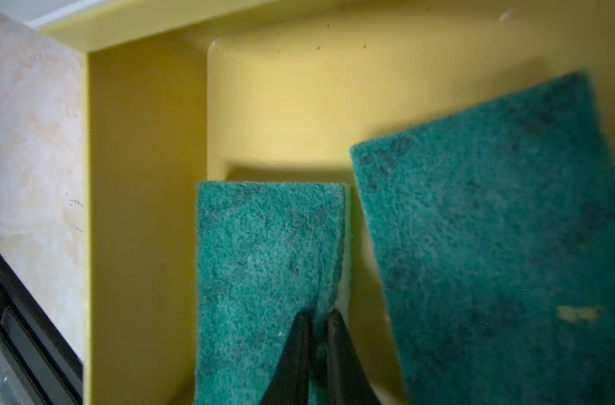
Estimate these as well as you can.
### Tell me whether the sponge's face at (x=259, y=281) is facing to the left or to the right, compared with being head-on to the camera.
left

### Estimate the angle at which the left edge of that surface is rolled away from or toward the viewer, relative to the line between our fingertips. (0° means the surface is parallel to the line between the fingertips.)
away by 14 deg

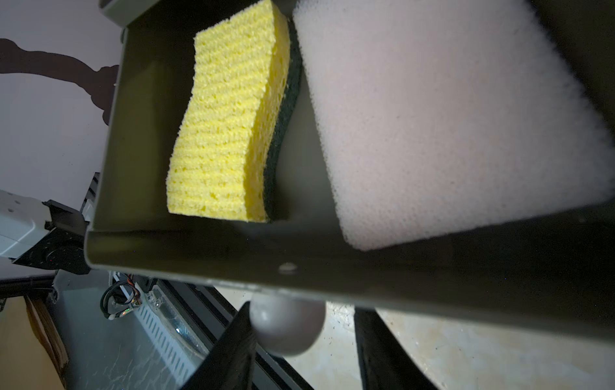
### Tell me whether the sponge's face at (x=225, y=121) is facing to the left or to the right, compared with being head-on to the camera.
left

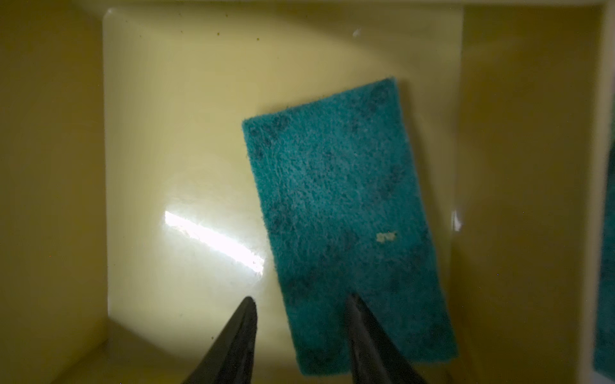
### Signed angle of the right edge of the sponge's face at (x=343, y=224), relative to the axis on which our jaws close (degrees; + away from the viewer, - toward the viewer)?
-4

